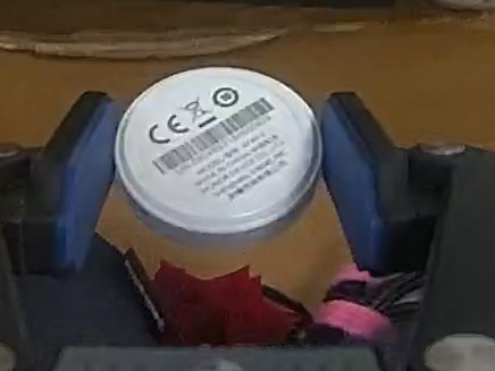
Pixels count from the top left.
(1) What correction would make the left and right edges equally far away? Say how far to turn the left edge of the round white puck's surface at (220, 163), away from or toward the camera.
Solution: turn it toward the camera by 1°
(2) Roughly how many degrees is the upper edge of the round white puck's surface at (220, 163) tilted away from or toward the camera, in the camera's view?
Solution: away from the camera by 30°
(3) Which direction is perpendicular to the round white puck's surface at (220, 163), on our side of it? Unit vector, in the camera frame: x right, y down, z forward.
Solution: [0.01, -0.48, -0.88]
